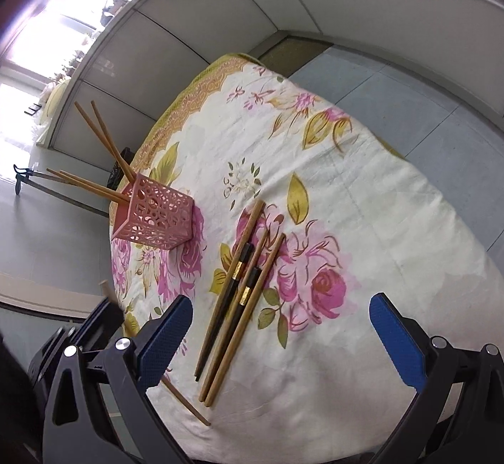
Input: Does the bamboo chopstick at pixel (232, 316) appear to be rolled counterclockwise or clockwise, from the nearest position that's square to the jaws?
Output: Clockwise.
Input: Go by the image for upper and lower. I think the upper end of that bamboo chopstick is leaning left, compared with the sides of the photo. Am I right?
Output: Nope.
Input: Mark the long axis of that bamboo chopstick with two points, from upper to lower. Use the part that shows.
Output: (265, 228) and (201, 402)
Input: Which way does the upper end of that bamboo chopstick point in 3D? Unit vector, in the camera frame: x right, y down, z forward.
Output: x=0.37, y=-0.93, z=-0.01
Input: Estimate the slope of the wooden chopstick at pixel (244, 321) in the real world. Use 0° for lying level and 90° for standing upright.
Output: 1°.
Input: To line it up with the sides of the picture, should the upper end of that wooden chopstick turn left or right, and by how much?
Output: Turn it left by 24°.
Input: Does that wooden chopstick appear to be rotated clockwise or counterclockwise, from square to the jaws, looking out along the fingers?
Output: Clockwise.
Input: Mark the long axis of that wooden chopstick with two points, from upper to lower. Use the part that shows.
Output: (282, 233) and (206, 406)
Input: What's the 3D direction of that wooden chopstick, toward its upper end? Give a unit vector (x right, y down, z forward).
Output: x=0.40, y=-0.92, z=-0.03
